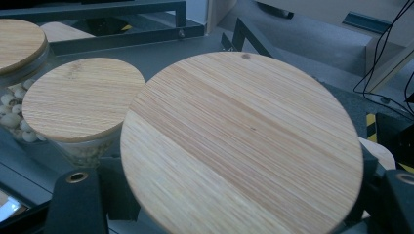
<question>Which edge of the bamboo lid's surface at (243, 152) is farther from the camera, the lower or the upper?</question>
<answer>Upper</answer>
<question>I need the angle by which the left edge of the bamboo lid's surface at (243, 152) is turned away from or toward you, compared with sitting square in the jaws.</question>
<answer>0°</answer>
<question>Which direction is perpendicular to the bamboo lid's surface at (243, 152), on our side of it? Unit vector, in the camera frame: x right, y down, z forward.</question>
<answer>[0.01, -0.56, -0.83]</answer>
